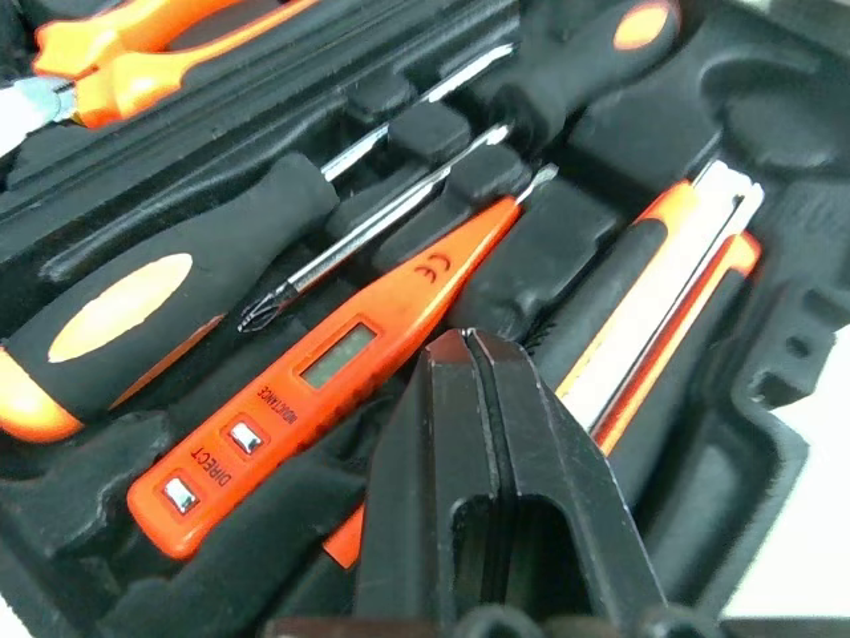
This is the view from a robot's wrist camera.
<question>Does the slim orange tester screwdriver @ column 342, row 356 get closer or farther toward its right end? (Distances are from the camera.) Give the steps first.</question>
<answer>Ends: right column 517, row 202; left column 142, row 532
Axis, left to right (right, down, forward): x=0.66, y=-0.61, z=0.43
Result: Farther.</answer>
